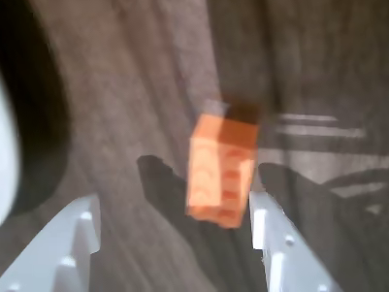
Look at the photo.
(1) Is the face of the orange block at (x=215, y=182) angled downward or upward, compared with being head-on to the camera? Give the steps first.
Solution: Normal (right, down, forward): [-0.32, 0.58, -0.75]
Result: Down
